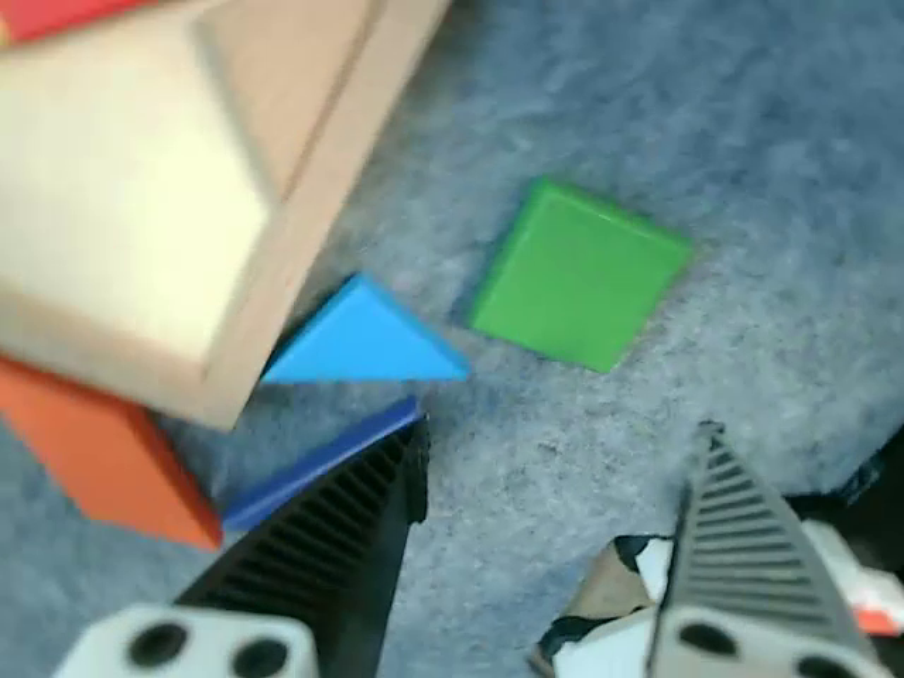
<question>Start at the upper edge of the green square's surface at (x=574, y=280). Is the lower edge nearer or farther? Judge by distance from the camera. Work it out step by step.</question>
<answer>Normal (right, down, forward): x=0.01, y=0.52, z=-0.85
Result: Farther.</answer>
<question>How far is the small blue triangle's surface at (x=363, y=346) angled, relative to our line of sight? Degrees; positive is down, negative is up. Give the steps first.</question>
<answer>Normal (right, down, forward): x=0.04, y=0.55, z=-0.84
Result: 34</answer>
